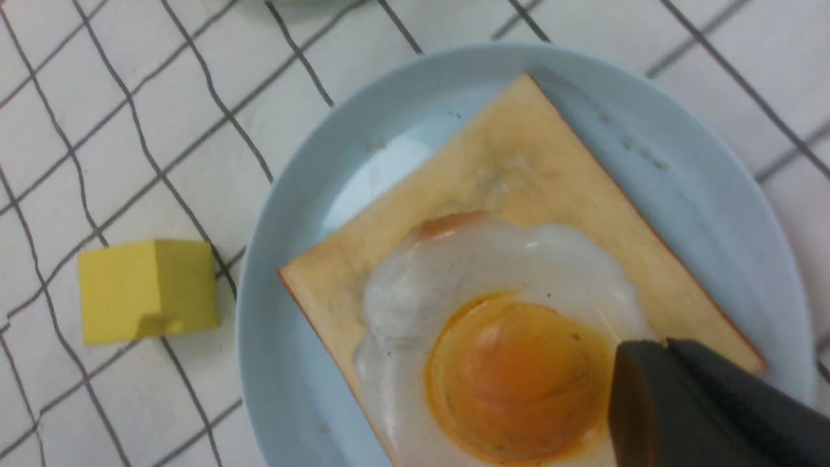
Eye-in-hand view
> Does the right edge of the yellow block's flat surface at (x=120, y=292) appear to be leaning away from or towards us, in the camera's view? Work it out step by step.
Normal (right, down, forward): [-0.25, -0.12, -0.96]
Result: Towards
